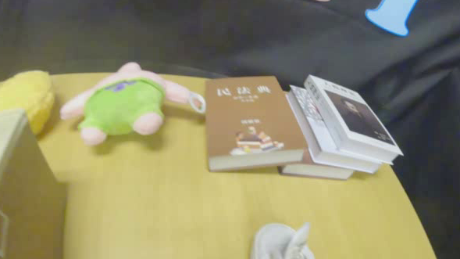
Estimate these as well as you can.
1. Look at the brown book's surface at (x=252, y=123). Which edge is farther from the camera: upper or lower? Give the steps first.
Normal (right, down, forward): x=-0.05, y=-0.77, z=-0.64
Result: upper
